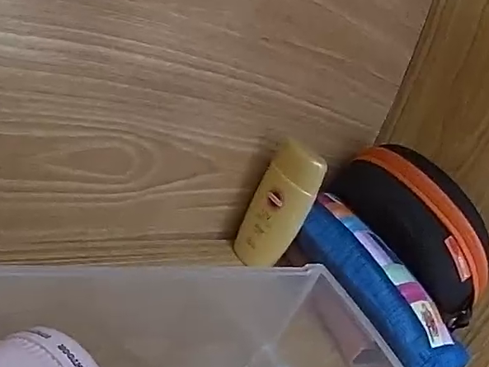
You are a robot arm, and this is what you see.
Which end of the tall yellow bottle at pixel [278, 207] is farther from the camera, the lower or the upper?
lower
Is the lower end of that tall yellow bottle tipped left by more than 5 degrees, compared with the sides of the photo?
yes
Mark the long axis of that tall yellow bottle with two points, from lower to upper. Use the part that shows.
[247, 265] and [307, 148]
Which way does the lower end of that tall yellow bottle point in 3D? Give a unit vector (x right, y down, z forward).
x=-0.42, y=0.85, z=0.32
